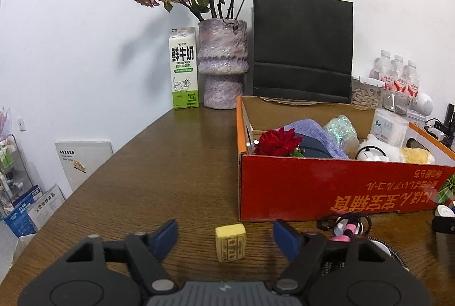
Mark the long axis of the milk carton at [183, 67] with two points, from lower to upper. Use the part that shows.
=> [186, 107] and [182, 27]
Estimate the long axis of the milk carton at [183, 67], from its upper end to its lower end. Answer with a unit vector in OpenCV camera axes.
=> x=0.01, y=0.91, z=0.42
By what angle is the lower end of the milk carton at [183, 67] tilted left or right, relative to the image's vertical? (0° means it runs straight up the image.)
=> right by 3 degrees
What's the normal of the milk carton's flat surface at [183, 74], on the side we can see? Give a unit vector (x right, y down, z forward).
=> x=0.10, y=0.42, z=-0.90
